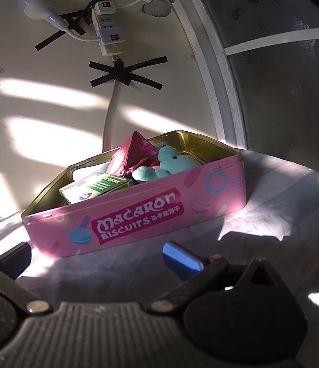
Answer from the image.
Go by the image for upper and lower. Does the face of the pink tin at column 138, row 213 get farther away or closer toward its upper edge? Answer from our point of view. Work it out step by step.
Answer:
Normal (right, down, forward): [0.16, 0.34, -0.93]
Result: closer
